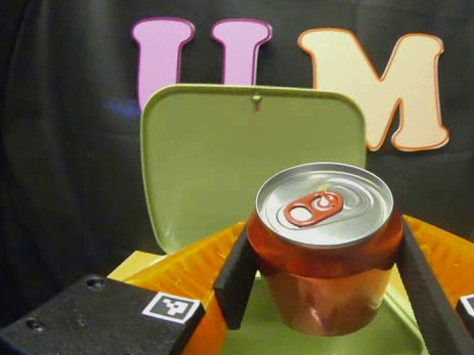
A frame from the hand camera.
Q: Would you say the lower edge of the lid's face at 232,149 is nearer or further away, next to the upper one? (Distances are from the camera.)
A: further away
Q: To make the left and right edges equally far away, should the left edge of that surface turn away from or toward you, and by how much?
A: turn it away from me by 4 degrees
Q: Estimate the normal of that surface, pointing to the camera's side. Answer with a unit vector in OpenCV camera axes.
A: (0.08, 0.29, -0.95)
